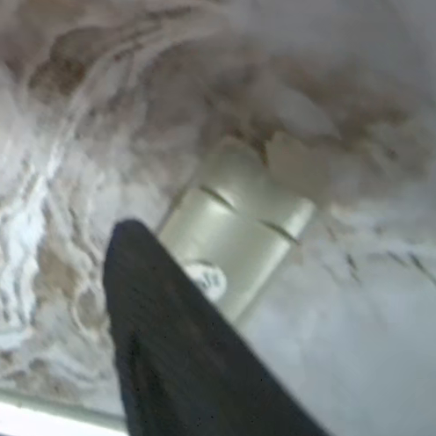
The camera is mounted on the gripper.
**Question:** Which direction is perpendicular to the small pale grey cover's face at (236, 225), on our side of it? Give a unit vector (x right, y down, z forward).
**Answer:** (0.16, 0.58, -0.80)

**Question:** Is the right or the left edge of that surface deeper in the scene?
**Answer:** right

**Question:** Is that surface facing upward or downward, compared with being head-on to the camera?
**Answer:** down

